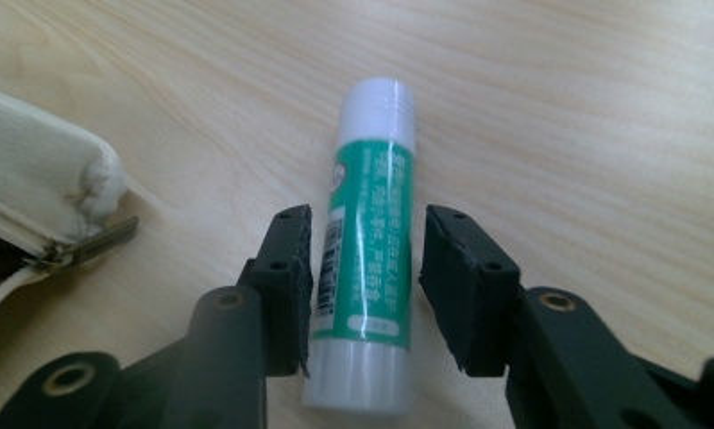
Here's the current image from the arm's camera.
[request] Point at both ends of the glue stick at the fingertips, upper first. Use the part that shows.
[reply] [377, 79] and [359, 412]
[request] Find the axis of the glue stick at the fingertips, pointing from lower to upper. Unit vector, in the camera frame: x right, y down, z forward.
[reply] x=0.06, y=-0.88, z=0.46
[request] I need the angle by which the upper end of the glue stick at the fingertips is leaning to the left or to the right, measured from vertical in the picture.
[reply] Right by 3°.
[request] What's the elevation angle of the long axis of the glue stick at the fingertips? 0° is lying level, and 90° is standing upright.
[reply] 1°.
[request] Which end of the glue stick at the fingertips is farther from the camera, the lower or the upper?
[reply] Upper.
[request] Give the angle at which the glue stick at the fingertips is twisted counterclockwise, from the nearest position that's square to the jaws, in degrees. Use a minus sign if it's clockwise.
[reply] -7
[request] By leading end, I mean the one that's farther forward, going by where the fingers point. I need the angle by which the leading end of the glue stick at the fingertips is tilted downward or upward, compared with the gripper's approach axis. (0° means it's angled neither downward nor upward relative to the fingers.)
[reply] Up by 46°.
